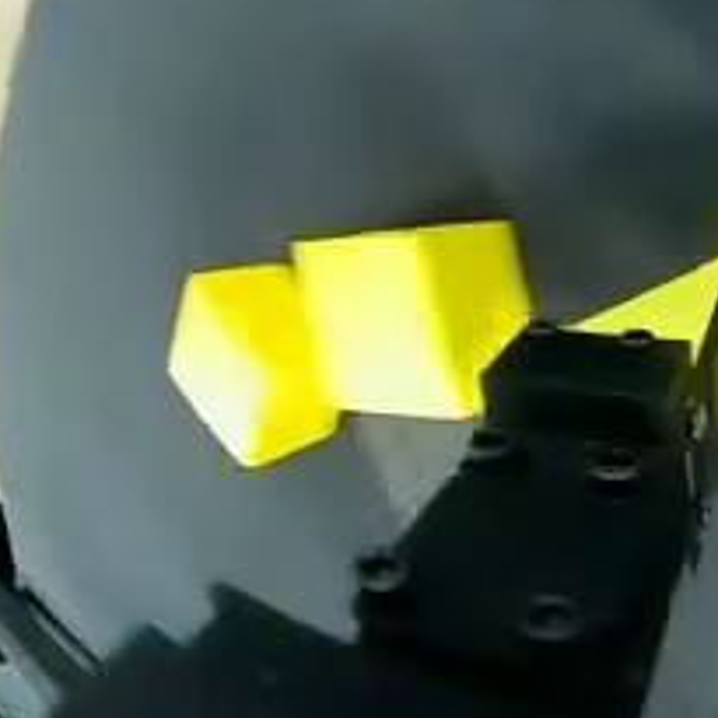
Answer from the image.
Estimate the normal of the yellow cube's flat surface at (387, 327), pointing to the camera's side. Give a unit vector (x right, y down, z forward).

[-0.62, 0.26, -0.74]

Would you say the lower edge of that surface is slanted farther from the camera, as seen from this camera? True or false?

true

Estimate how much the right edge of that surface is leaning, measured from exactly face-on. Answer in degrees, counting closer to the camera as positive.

37

